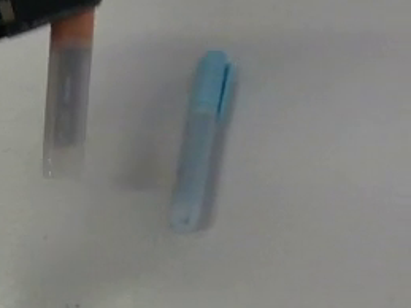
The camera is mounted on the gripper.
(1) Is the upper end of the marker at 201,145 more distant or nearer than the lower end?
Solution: more distant
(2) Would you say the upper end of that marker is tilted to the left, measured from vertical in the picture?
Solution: no
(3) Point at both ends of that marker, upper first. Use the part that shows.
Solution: 220,51 and 183,233
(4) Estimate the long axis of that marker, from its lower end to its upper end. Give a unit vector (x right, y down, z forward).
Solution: x=0.14, y=-0.91, z=0.40
